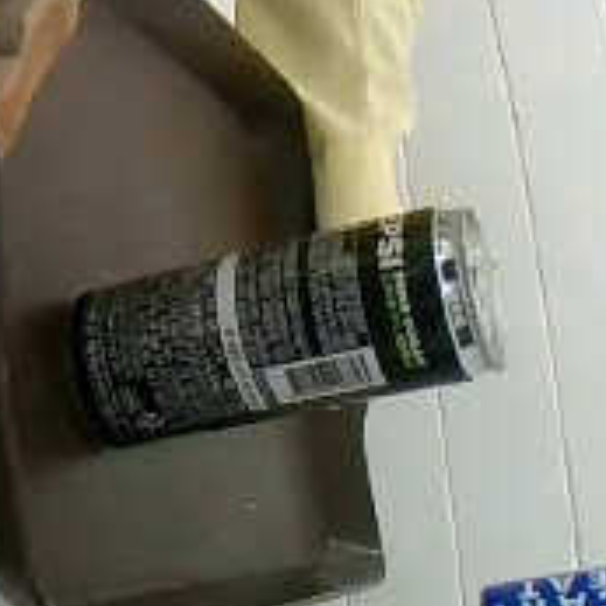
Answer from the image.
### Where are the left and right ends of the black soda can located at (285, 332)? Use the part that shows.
(75, 382) and (498, 290)

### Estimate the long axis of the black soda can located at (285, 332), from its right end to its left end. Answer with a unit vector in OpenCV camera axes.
x=-0.95, y=0.21, z=0.23

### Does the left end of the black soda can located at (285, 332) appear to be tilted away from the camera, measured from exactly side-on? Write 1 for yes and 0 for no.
1

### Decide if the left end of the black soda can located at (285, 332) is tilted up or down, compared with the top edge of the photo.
down

